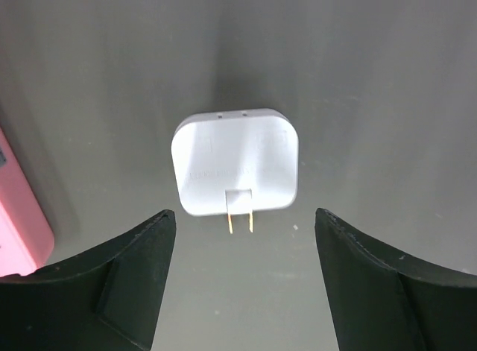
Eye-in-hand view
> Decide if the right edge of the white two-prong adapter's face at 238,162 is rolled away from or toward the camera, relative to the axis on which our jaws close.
Away from the camera
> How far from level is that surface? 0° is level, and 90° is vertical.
4°
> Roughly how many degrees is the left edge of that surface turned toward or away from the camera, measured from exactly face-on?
7° toward the camera
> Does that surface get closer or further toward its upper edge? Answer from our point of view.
Closer
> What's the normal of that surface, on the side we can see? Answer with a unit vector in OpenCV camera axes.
(0.11, 0.36, -0.92)
